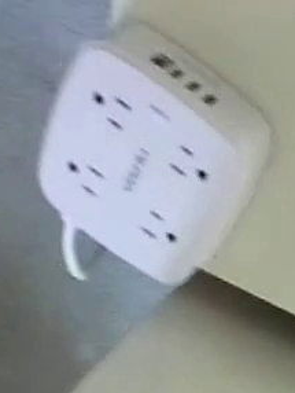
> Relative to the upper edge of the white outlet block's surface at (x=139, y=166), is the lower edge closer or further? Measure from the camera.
further
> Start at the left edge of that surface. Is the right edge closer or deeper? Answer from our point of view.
closer
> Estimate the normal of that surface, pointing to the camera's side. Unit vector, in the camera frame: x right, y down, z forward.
[-0.41, 0.46, -0.79]
